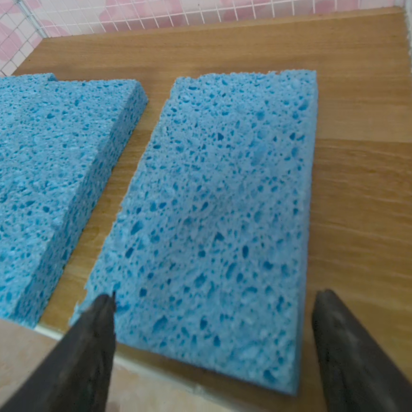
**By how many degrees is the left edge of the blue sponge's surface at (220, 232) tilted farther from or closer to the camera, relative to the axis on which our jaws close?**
16° farther from the camera

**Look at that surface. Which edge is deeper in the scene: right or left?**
The left edge

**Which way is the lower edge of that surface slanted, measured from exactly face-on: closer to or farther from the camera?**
Closer to the camera

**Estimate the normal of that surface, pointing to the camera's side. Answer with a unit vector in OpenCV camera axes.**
x=-0.29, y=-0.48, z=-0.83

